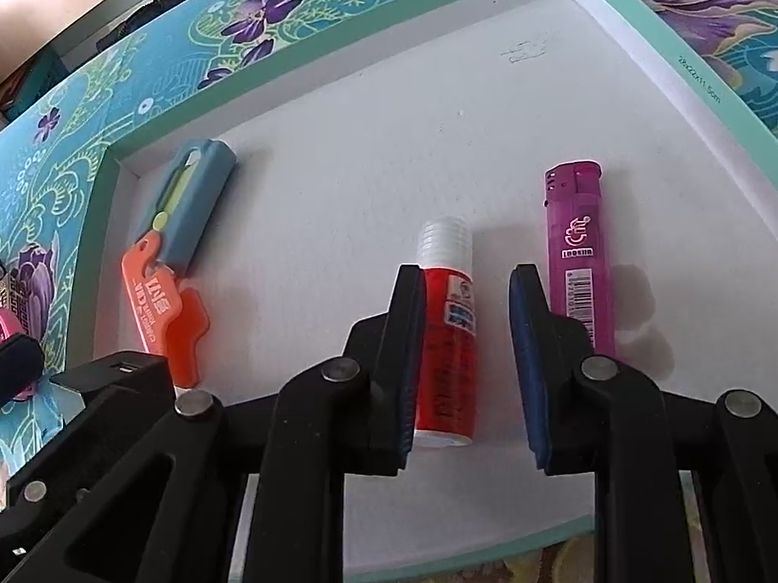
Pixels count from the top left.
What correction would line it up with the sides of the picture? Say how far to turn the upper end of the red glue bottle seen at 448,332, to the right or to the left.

0 degrees

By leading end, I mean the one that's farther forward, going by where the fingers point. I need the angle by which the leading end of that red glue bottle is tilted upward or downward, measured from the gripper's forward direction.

up by 39 degrees

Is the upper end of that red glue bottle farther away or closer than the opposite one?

farther away

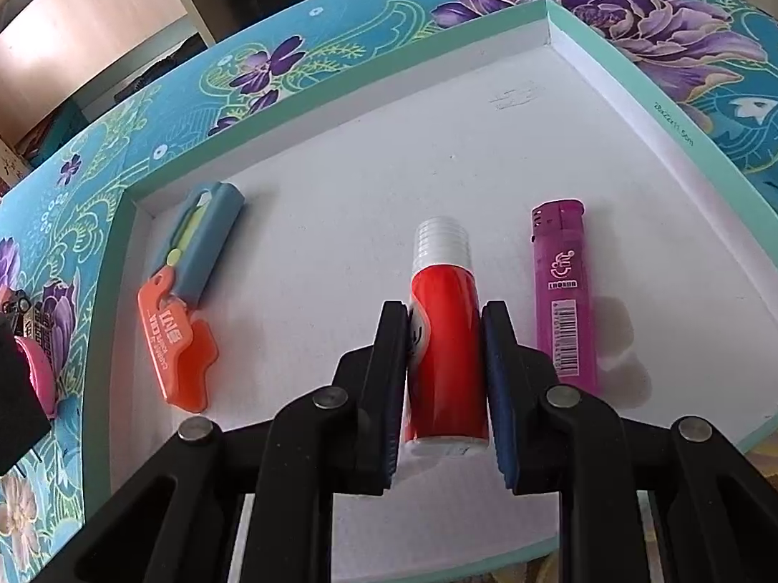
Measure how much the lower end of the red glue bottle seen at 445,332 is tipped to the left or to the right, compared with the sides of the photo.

right by 3 degrees

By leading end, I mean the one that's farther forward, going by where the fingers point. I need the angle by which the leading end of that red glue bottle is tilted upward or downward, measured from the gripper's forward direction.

up by 28 degrees

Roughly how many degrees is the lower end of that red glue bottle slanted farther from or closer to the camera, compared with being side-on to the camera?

closer by 33 degrees

